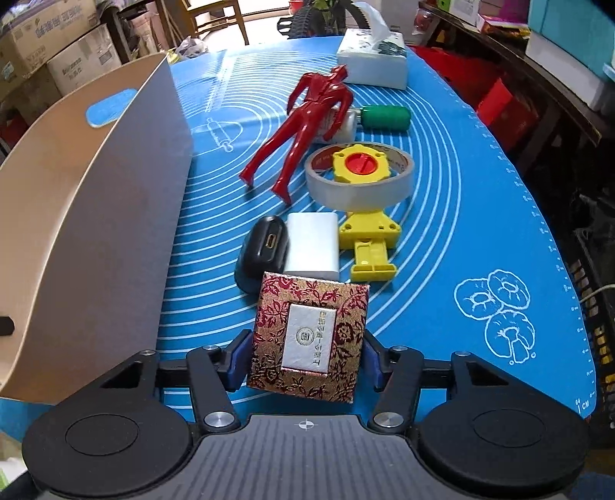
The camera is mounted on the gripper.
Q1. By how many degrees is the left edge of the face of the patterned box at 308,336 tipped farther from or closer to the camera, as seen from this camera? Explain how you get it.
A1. Normal (right, down, forward): x=-0.05, y=-0.22, z=-0.97
Result: Farther by 3°.

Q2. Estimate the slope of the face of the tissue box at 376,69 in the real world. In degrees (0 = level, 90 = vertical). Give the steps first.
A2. Normal (right, down, forward): x=-0.22, y=0.84, z=-0.50
Up: x=-0.07, y=-0.52, z=-0.85
Result: 90°.

